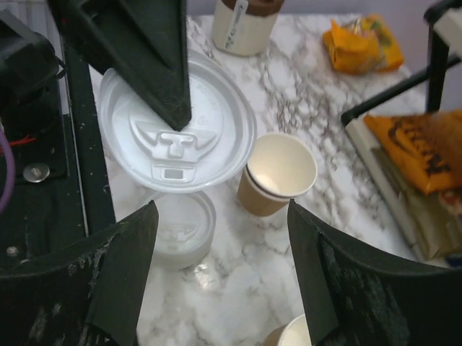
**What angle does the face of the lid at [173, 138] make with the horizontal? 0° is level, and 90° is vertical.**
18 degrees

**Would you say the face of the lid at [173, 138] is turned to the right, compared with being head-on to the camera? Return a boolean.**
true

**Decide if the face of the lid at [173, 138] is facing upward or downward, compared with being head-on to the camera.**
up

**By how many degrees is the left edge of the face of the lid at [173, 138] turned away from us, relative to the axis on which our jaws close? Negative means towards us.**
-21

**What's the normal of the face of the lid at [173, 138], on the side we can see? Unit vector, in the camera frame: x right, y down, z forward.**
(0.36, -0.22, -0.91)

